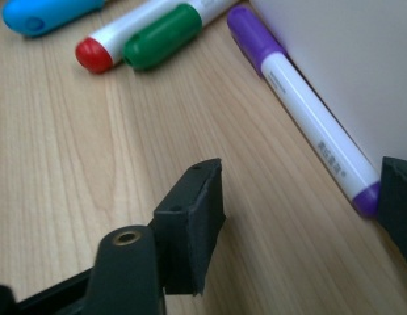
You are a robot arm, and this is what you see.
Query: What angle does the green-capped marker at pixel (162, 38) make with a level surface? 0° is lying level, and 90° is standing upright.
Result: 2°
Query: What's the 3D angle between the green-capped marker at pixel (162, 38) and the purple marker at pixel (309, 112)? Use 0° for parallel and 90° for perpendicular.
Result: 60°
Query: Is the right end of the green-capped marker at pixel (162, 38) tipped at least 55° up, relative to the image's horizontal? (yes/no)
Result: no
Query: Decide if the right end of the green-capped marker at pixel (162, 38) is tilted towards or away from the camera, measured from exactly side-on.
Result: away from the camera
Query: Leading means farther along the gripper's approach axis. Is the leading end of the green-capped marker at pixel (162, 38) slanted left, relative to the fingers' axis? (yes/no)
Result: no
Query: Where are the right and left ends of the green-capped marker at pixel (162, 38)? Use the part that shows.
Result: (199, 16) and (125, 60)
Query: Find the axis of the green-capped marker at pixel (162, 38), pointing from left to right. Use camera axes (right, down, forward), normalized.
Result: (0.63, -0.66, 0.41)
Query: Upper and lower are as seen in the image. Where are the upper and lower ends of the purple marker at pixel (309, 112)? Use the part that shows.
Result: (233, 8) and (380, 211)
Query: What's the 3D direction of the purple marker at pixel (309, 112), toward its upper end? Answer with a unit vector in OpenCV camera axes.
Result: (-0.36, -0.78, 0.51)
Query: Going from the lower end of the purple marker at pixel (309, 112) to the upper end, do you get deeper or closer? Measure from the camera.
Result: deeper
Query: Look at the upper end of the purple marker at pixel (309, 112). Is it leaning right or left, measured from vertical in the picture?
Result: left
